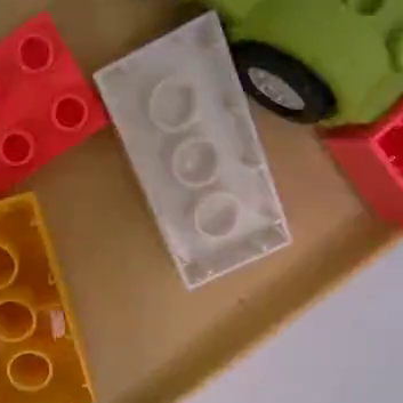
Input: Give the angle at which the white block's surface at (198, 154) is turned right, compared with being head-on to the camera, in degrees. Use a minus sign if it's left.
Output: 16
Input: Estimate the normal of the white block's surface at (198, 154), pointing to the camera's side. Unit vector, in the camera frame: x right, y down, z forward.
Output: x=0.28, y=0.22, z=-0.93
